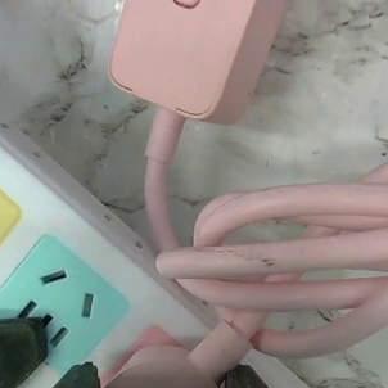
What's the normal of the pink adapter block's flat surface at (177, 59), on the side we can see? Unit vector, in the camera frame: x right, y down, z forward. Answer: (-0.30, 0.16, -0.94)
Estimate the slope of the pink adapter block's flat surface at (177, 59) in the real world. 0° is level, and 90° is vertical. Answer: 1 degree
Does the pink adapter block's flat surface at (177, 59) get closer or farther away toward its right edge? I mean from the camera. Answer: closer
